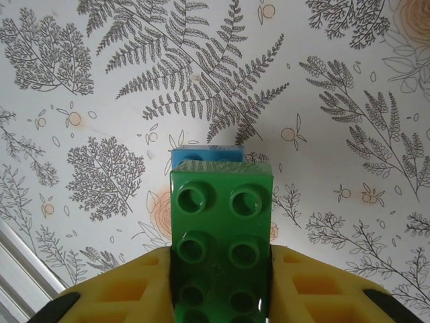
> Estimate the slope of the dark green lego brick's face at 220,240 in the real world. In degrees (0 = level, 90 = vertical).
1 degree
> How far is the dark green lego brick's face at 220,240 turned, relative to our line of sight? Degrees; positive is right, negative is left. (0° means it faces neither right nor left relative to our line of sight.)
-7
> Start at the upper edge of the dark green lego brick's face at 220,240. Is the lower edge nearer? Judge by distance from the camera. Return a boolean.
False
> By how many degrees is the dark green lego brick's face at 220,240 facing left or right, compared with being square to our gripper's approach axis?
8 degrees left
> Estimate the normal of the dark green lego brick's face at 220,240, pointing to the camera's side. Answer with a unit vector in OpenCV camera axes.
[-0.13, 0.16, -0.98]
